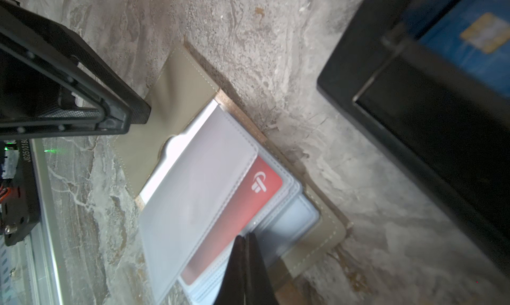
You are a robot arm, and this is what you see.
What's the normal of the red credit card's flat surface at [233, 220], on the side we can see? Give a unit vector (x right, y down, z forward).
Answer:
[-0.28, 0.05, -0.96]
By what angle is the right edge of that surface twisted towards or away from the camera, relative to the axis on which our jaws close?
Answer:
Towards the camera by 20 degrees.
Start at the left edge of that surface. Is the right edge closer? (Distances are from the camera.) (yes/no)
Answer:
Yes.
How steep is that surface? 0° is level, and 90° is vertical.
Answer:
7 degrees.
